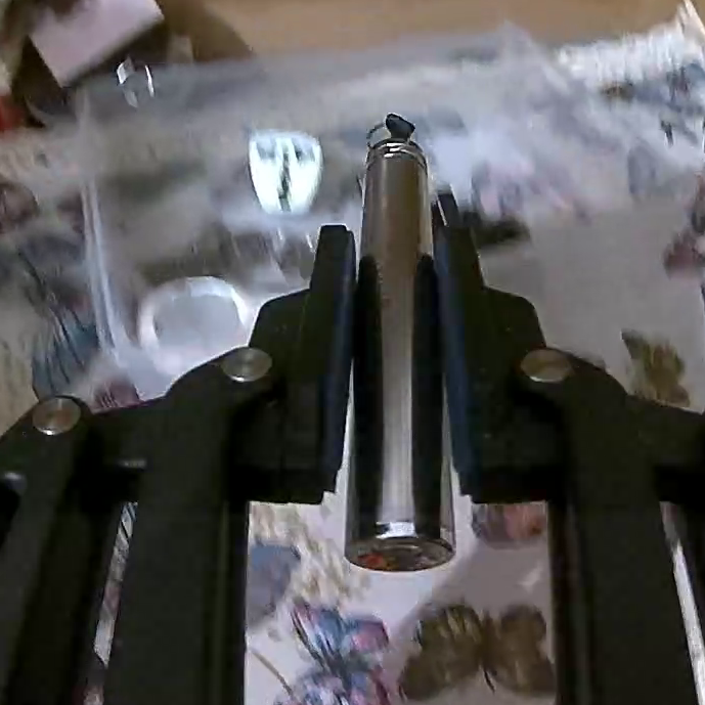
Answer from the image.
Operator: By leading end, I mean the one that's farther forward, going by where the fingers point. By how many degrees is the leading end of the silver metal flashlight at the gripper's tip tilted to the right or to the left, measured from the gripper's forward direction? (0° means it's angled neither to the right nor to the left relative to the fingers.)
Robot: 0 degrees
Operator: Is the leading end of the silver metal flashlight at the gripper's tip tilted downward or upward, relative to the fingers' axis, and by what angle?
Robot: 18 degrees up
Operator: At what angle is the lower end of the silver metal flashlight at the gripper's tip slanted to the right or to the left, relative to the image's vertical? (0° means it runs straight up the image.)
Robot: 1 degree right
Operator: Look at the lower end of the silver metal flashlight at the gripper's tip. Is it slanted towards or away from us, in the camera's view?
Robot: towards
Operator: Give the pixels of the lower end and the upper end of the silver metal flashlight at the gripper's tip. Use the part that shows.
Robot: x=404, y=571 and x=397, y=115
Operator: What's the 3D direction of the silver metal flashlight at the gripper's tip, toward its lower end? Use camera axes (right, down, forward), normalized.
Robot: x=-0.04, y=0.85, z=-0.53
